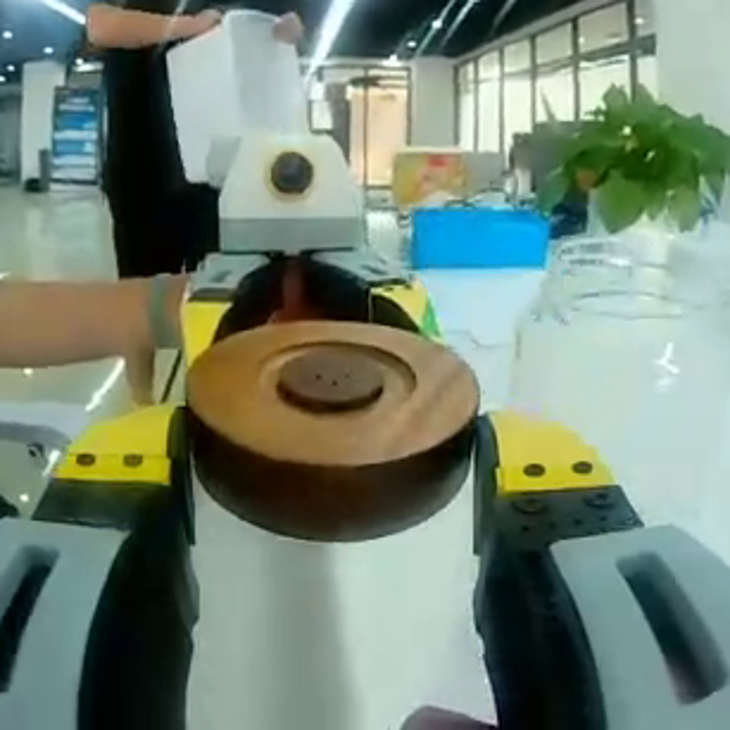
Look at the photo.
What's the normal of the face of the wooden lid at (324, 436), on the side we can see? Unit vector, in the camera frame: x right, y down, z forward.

x=0.03, y=-0.83, z=-0.56

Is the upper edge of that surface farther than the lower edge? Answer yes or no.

Yes

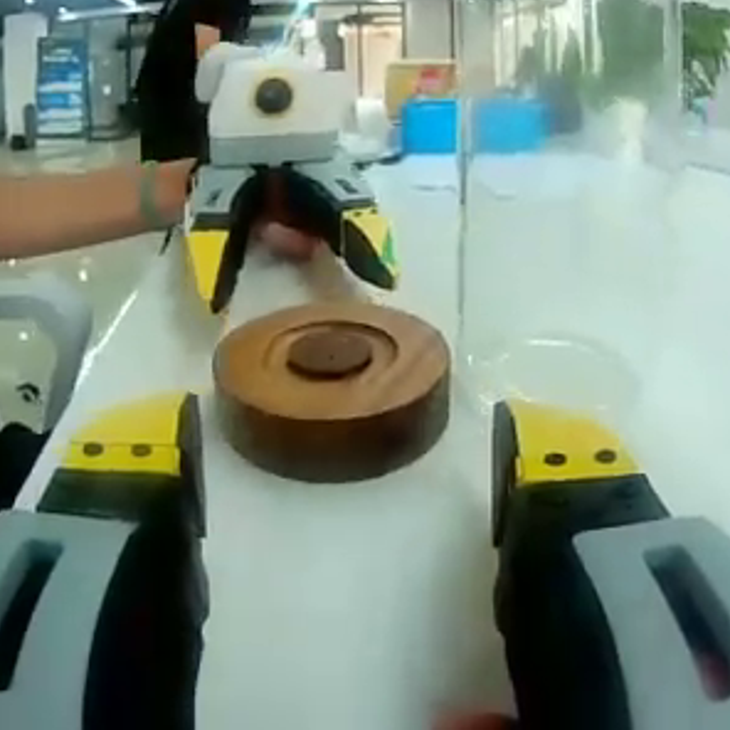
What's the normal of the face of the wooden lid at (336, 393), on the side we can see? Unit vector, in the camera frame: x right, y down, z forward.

x=-0.05, y=-0.75, z=-0.66

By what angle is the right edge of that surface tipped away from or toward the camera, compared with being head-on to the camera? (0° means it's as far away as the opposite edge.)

Toward by 6°

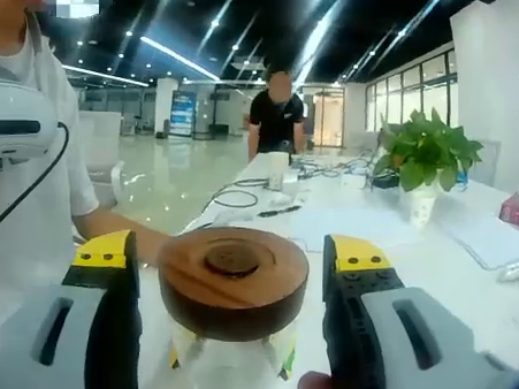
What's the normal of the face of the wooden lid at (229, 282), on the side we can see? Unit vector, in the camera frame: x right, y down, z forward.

x=0.03, y=-0.91, z=-0.41

